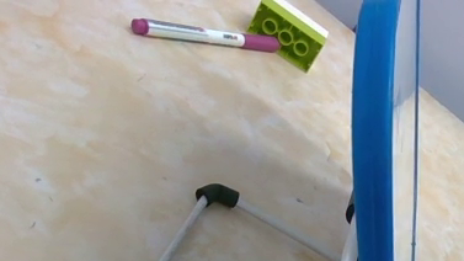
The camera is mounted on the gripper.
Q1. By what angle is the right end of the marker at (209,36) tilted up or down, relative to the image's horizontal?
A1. Down by 8°

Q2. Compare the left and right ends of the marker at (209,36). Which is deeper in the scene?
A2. The right end

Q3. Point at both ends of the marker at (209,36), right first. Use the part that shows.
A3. (280,46) and (132,25)

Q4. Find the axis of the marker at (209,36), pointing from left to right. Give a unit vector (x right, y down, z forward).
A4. [0.74, -0.06, 0.68]

